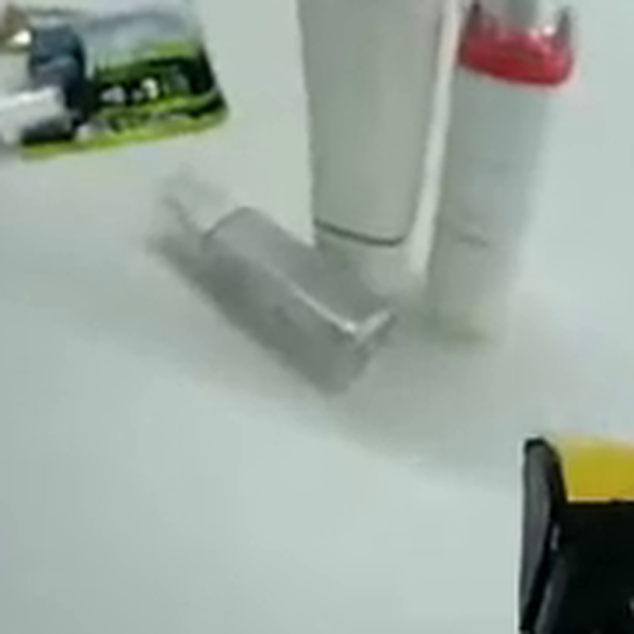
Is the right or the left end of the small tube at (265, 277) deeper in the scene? Left.
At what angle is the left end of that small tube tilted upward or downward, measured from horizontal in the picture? 38° up.
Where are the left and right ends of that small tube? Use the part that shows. (158, 195) and (371, 359)
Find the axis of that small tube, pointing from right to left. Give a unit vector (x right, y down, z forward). x=-0.71, y=-0.55, z=0.45
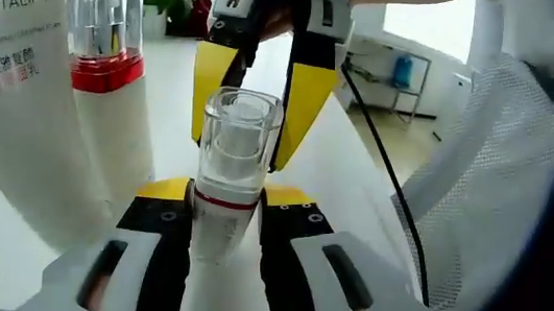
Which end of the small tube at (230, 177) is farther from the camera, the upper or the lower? Lower.
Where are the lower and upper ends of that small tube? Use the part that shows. (210, 263) and (248, 90)
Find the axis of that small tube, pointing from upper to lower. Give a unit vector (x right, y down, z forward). x=-0.23, y=0.86, z=0.46
